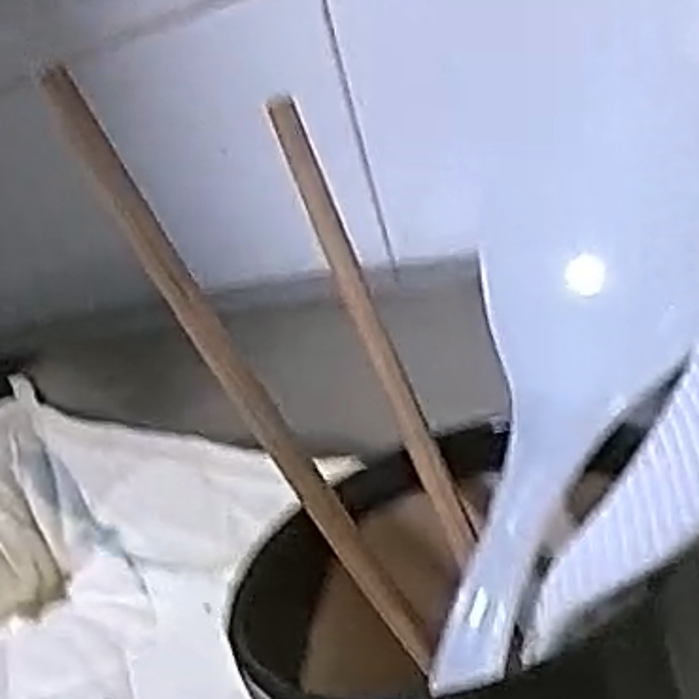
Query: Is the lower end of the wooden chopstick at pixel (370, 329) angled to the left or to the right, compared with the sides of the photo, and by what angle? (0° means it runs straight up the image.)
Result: 23° right.
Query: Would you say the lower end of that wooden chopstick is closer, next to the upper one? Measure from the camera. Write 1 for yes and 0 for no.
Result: 1
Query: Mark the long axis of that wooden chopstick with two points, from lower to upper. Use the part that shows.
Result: (472, 562) and (276, 95)
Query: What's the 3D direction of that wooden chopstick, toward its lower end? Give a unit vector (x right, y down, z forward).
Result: [0.37, 0.85, -0.38]
